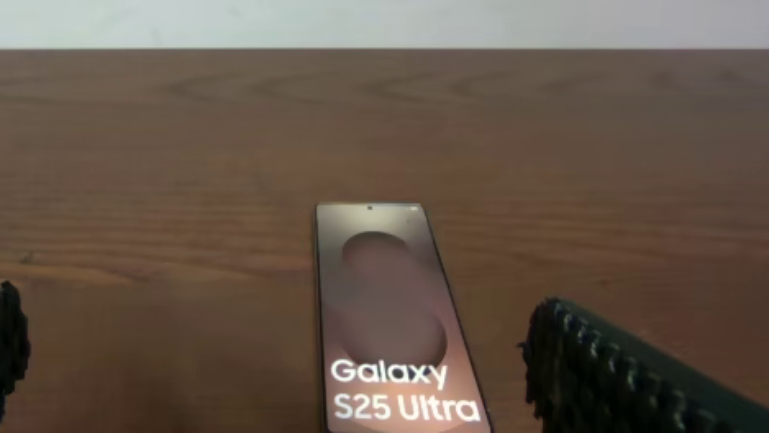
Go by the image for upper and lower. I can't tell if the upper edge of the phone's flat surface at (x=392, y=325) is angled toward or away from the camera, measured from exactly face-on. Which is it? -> Away from the camera.
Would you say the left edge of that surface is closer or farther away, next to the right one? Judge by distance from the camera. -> Closer.
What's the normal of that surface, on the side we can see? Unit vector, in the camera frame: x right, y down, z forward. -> (0.13, -0.76, -0.64)
